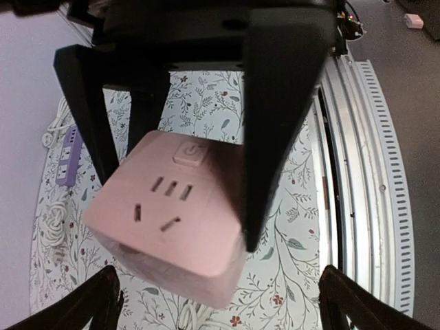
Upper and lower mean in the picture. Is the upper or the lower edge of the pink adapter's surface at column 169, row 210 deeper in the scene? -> The upper edge.
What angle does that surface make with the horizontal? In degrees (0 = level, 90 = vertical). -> 21 deg.
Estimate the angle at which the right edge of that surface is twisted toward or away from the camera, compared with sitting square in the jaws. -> 3 deg toward the camera.
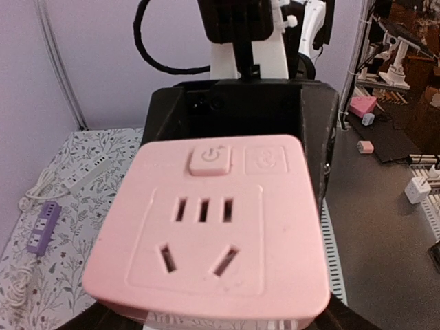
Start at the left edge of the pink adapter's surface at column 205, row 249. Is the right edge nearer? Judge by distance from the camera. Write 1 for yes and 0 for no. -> 1
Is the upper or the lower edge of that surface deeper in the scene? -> The upper edge.
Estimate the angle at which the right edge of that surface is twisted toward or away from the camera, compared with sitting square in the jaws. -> 7 deg toward the camera.
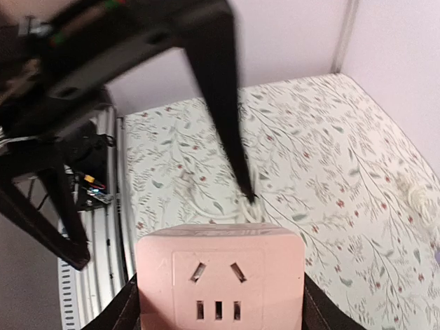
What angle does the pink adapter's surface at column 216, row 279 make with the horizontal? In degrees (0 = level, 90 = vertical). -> 24 deg.
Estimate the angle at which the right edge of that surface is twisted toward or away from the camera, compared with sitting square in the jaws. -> 5 deg toward the camera.
